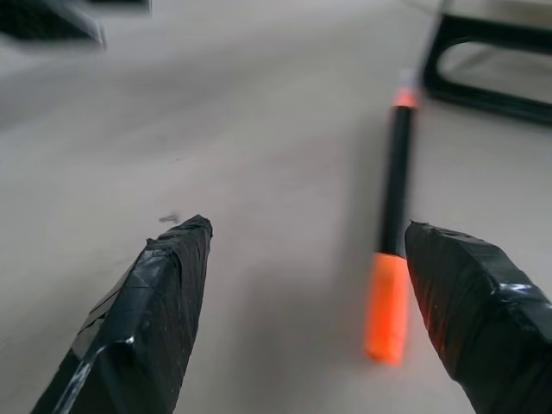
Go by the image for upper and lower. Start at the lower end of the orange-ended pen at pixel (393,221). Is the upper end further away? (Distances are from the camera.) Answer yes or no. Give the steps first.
Ends: upper (404,82); lower (381,362)
Axis, lower to upper (right, down, forward): x=0.27, y=-0.76, z=0.59
Result: Yes

